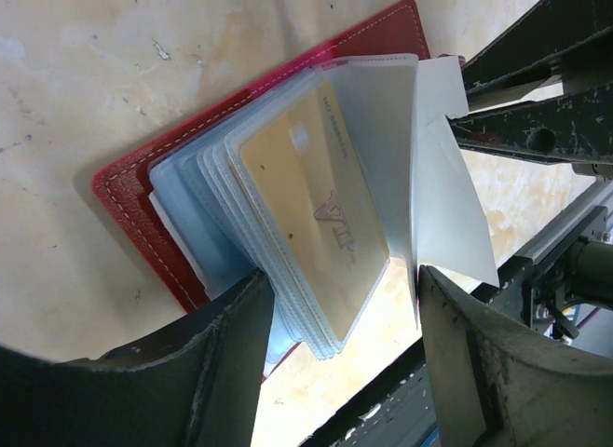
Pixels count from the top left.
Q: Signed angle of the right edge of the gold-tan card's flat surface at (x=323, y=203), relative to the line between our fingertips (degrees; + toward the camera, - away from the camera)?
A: -51
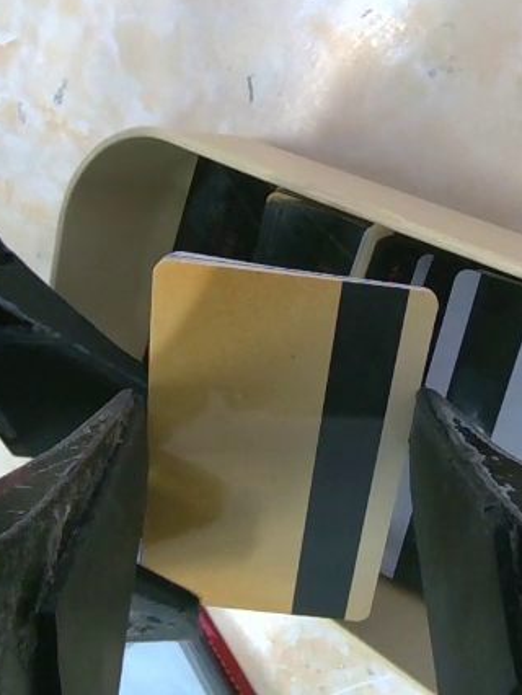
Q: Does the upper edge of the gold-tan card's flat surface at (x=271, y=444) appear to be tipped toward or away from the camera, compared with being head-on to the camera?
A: Toward the camera.
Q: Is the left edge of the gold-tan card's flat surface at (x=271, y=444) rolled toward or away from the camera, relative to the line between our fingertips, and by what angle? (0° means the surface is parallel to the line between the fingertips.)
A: 0°.
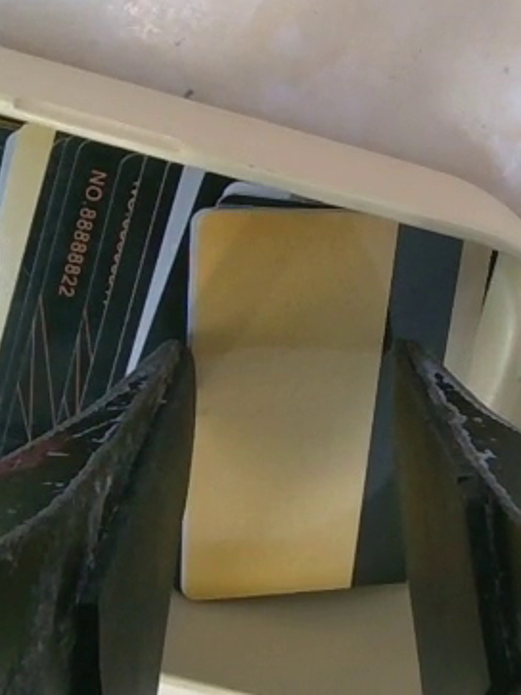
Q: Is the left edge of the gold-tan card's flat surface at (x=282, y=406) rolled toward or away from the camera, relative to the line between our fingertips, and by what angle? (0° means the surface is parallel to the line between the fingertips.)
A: 6° toward the camera.
